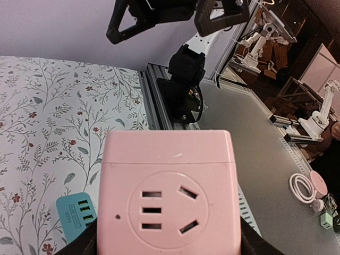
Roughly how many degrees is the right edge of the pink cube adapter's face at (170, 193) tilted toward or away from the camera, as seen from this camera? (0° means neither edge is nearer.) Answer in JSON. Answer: {"direction": "away", "degrees": 1}
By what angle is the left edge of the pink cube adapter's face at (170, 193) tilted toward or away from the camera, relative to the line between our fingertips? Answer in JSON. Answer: {"direction": "none", "degrees": 0}
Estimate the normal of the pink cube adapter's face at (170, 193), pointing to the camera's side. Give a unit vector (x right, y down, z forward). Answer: [0.01, -0.45, -0.89]
